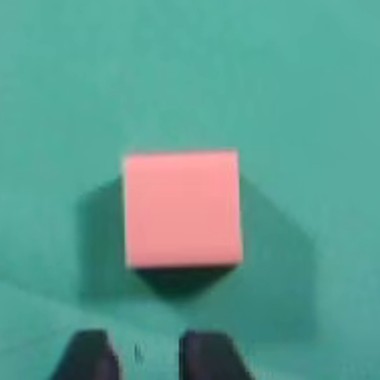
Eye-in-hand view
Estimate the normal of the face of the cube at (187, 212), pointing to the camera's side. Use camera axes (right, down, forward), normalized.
[0.00, -0.08, -1.00]
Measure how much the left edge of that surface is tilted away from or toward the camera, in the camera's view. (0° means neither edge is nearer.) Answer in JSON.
{"direction": "none", "degrees": 0}
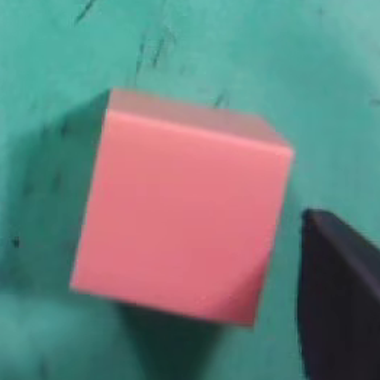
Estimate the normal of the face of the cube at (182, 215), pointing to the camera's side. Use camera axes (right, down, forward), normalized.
[0.05, 0.15, -0.99]
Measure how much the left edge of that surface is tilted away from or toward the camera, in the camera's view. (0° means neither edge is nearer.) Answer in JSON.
{"direction": "toward", "degrees": 3}
